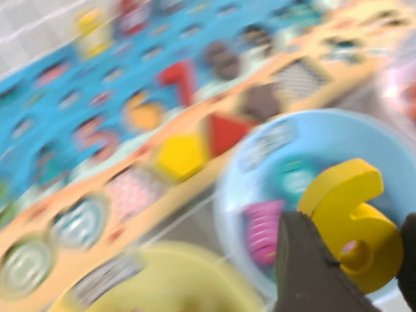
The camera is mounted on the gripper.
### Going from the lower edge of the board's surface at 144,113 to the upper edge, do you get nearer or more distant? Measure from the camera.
more distant

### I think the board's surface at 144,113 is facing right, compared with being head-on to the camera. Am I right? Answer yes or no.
no

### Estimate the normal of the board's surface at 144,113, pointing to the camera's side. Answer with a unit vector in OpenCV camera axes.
x=-0.09, y=-0.50, z=-0.86

